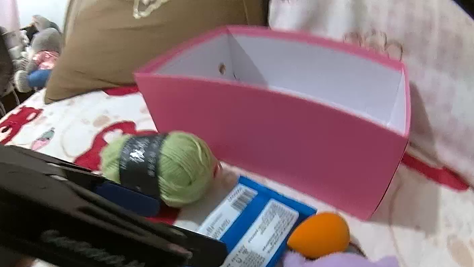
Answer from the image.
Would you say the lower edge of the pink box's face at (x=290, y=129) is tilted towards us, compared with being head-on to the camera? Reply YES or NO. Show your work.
Normal (right, down, forward): [-0.51, 0.56, -0.65]
Result: NO

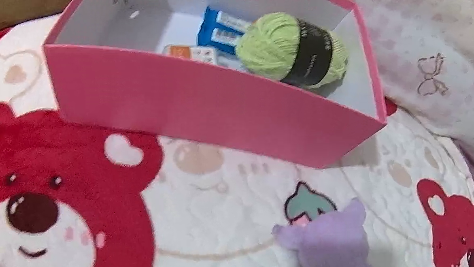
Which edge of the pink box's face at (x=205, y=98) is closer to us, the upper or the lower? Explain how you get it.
Normal (right, down, forward): [-0.08, 0.84, -0.53]
Result: The upper edge

